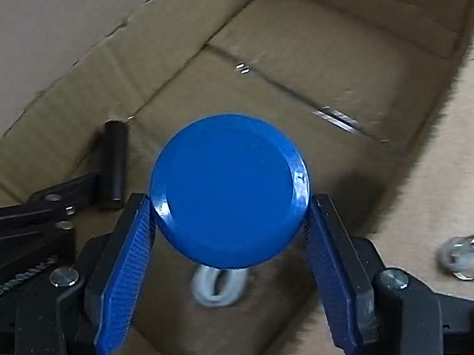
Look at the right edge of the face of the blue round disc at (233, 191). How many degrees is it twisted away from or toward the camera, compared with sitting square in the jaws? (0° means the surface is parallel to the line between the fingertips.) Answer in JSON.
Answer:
{"direction": "toward", "degrees": 3}
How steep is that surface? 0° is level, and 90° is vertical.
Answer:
18 degrees
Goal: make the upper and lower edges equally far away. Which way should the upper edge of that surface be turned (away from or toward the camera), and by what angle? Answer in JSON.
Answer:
{"turn": "toward", "degrees": 5}
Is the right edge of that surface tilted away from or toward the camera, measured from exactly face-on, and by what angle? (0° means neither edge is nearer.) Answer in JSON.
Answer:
{"direction": "toward", "degrees": 2}
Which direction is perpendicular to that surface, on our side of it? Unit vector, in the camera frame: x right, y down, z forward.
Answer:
x=-0.02, y=-0.13, z=-0.99
